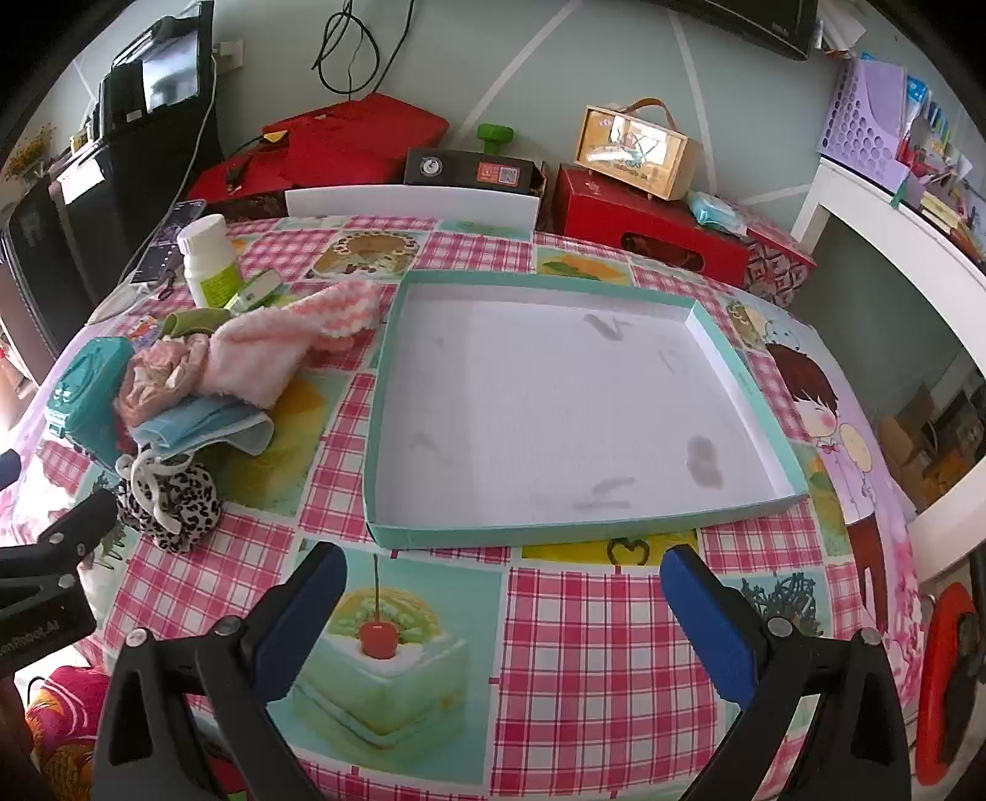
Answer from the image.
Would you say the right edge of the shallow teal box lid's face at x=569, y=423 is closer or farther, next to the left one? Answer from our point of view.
Farther.
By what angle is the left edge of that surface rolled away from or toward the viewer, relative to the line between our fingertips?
6 degrees toward the viewer.
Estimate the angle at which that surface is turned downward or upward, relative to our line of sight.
39 degrees upward.
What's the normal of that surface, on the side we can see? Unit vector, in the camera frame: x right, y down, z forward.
(0.10, -0.66, -0.74)
